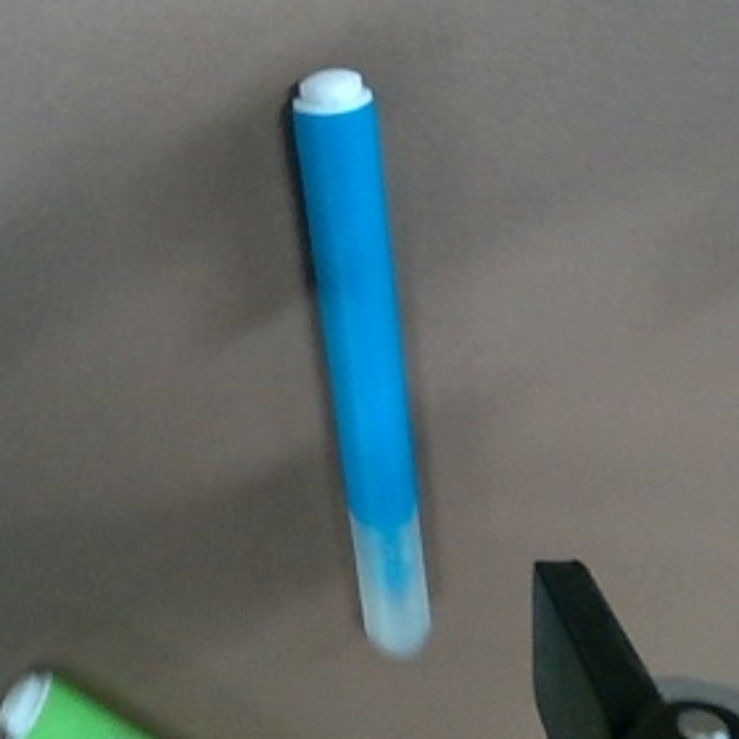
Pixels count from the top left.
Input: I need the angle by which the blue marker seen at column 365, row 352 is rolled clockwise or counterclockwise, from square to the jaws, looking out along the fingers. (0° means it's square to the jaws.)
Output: counterclockwise by 7 degrees
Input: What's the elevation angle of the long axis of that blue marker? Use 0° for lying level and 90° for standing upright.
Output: 1 degree
